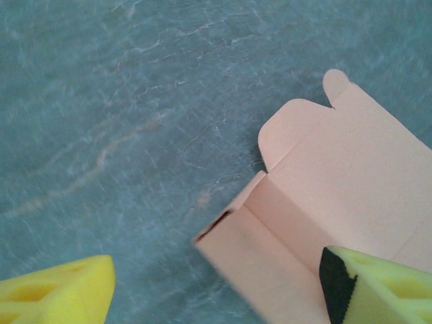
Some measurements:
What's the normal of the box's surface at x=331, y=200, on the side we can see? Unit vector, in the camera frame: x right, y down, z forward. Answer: x=0.05, y=-0.24, z=-0.97
